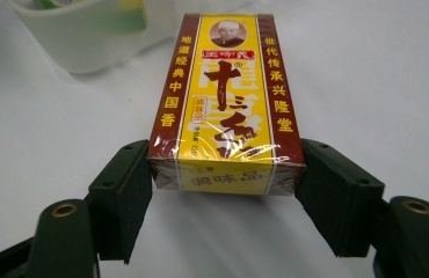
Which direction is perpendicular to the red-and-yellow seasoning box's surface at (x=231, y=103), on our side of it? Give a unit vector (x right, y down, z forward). (0.02, -0.54, -0.84)
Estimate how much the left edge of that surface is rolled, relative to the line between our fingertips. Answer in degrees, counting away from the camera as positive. 2
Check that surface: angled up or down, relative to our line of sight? up
